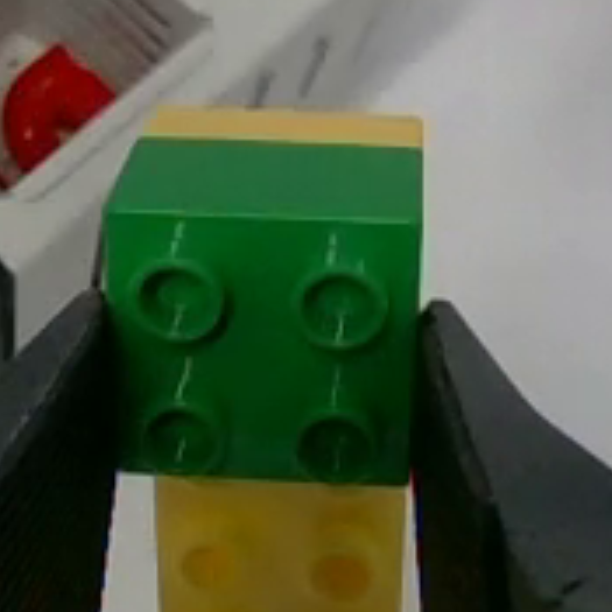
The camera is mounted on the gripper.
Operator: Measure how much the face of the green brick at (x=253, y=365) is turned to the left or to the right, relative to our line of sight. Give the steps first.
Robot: Normal (right, down, forward): x=-0.05, y=0.42, z=-0.91
Result: left by 5 degrees
